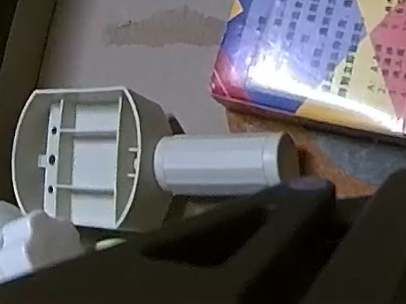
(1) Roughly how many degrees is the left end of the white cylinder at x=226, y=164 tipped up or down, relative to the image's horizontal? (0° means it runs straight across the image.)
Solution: down by 5°
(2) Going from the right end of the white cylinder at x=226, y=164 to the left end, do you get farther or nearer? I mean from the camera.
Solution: farther
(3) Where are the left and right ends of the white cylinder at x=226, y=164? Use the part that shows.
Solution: x=154, y=170 and x=298, y=158
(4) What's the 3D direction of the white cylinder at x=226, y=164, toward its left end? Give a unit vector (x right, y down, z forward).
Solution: [-0.87, 0.10, 0.48]
